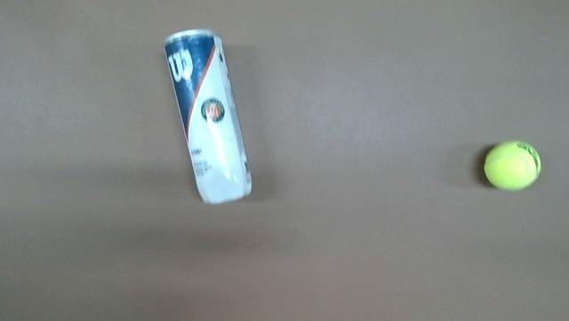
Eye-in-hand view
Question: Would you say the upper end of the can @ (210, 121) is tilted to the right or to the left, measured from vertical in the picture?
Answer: to the left

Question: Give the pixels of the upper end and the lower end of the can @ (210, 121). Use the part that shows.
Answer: (189, 29) and (228, 201)

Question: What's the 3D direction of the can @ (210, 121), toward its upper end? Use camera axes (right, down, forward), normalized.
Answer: [-0.18, -0.98, -0.13]

